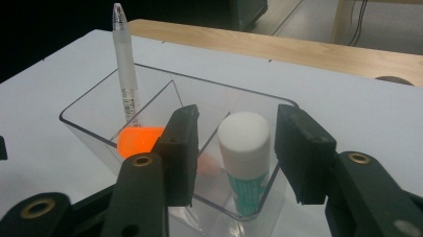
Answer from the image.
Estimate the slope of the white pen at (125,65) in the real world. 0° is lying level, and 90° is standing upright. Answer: 63 degrees
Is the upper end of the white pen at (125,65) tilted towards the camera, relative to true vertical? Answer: no
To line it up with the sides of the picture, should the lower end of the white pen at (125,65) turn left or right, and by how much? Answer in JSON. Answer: {"turn": "left", "degrees": 8}
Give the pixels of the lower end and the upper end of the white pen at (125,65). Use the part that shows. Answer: (133,120) and (117,3)
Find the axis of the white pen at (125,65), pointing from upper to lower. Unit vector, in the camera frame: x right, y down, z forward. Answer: (0.01, 0.94, 0.33)
